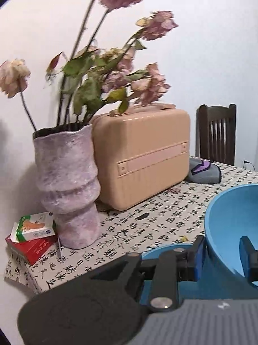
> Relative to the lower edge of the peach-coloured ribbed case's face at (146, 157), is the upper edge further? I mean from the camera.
No.
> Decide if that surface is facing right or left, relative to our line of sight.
Right.
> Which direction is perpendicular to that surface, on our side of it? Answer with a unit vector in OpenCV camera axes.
x=0.61, y=0.23, z=-0.76
